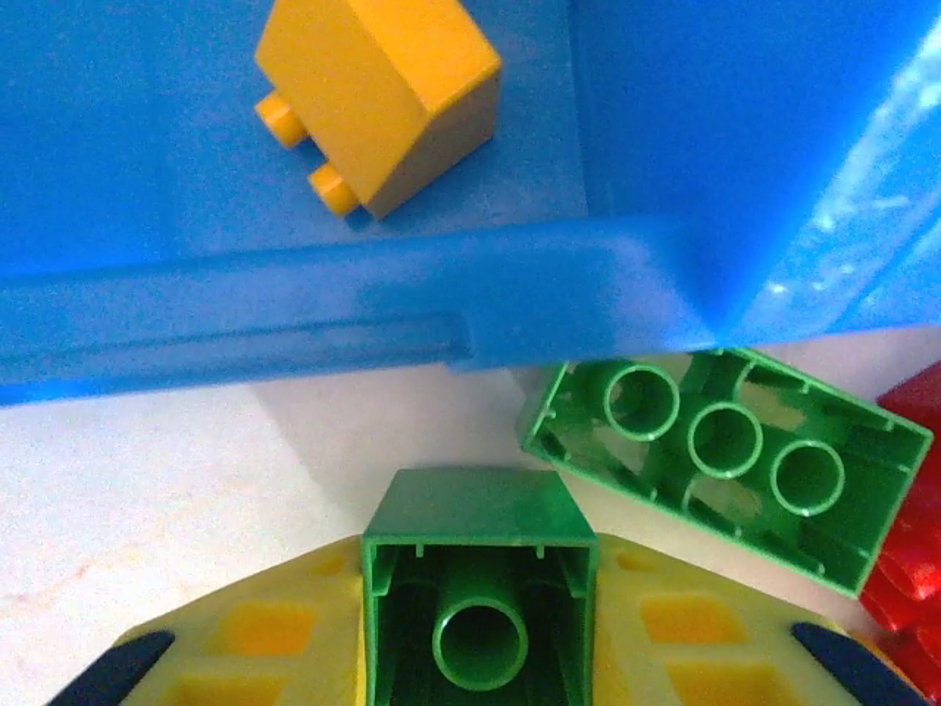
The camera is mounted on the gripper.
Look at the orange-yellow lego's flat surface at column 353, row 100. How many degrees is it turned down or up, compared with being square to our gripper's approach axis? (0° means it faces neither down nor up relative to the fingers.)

Down by 12 degrees.

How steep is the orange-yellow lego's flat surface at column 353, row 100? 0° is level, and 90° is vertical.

45 degrees.

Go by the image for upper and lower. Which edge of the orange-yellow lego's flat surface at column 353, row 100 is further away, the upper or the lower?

Lower.

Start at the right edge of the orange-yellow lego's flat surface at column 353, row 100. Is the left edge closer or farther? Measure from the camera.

Farther.

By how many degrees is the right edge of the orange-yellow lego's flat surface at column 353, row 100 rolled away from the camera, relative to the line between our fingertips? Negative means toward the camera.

-31

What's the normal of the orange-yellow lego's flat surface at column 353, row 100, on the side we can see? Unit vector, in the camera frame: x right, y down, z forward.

x=-0.52, y=0.52, z=-0.67

